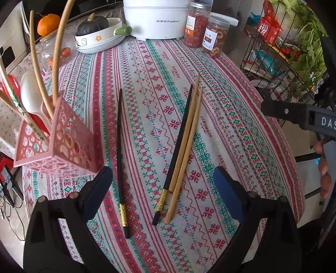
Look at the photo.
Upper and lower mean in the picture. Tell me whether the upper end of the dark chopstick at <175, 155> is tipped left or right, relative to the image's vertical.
Right.
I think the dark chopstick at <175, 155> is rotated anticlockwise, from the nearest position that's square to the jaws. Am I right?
No.
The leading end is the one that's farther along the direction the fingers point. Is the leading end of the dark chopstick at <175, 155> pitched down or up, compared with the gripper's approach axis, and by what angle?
Up by 47 deg.
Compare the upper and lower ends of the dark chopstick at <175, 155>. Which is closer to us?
Lower.
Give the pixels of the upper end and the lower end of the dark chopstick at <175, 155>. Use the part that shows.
<192, 84> and <153, 225>
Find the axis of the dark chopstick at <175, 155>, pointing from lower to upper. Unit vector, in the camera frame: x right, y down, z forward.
[0.27, -0.86, 0.43]
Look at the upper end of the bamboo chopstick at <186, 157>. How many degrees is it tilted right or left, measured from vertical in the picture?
Right by 15 deg.
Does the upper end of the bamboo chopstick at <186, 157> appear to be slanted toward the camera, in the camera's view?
No.
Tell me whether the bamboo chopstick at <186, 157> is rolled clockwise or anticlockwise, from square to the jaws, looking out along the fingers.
Clockwise.
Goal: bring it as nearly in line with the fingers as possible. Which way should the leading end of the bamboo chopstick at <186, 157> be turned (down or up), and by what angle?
Turn it down by 48 deg.
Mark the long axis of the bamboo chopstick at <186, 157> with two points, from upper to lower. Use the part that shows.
<201, 88> and <165, 224>
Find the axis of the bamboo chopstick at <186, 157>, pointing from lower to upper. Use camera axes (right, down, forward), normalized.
[0.29, -0.86, 0.42]
